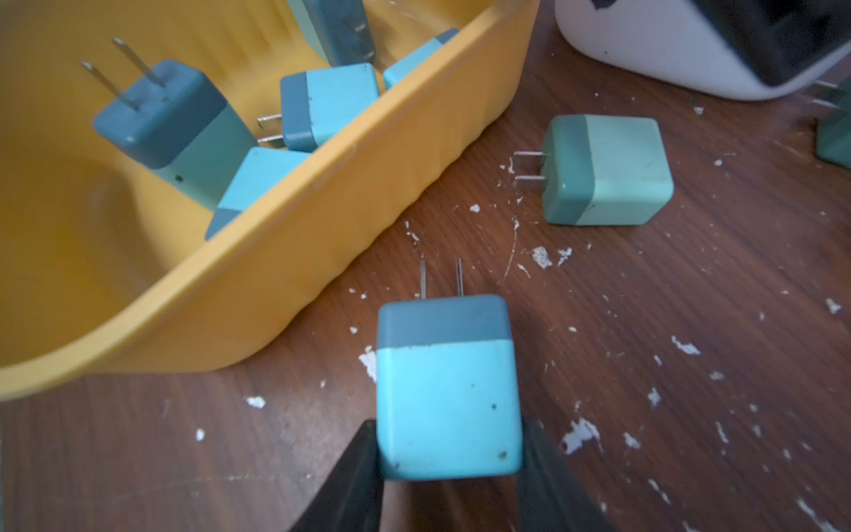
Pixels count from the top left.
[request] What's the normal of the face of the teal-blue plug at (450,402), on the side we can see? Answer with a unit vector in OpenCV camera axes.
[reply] x=-0.06, y=-0.24, z=-0.97
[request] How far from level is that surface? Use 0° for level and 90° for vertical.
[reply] 12°.
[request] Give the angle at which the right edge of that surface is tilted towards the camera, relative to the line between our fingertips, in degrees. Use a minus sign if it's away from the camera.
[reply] 1
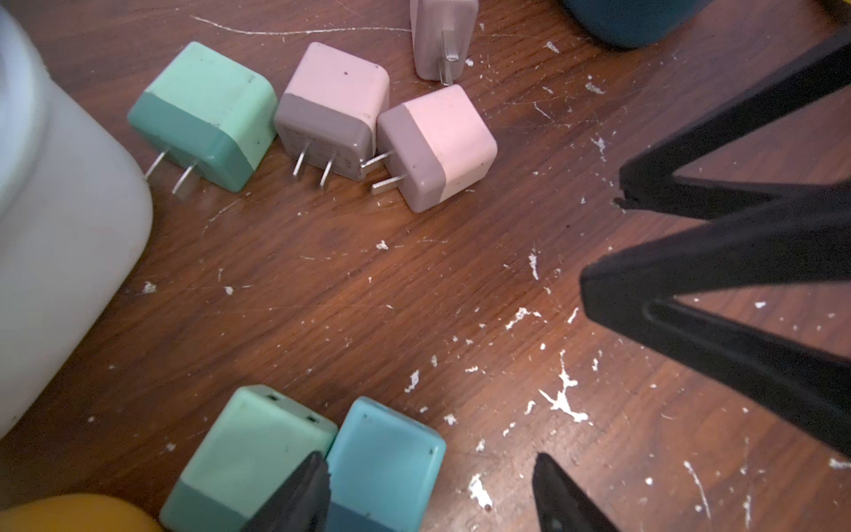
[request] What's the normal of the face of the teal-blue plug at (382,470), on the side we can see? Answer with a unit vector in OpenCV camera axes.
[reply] x=0.16, y=-0.31, z=-0.94
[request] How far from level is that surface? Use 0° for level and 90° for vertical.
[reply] 2°.
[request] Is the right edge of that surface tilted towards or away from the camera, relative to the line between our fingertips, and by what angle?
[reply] 9° away.
